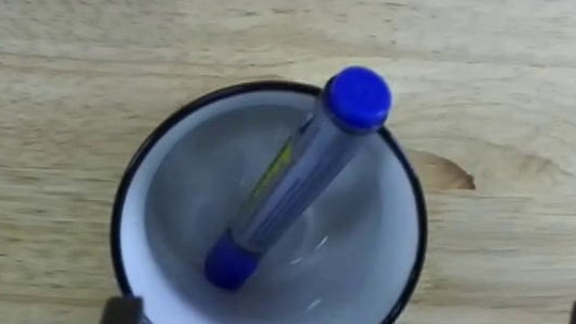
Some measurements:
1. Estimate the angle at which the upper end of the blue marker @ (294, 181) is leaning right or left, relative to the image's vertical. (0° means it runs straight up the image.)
right by 38°
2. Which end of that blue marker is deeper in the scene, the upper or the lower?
lower
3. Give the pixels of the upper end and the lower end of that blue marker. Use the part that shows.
(378, 74) and (213, 284)
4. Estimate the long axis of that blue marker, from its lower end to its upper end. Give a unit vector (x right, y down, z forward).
x=0.35, y=-0.48, z=-0.80
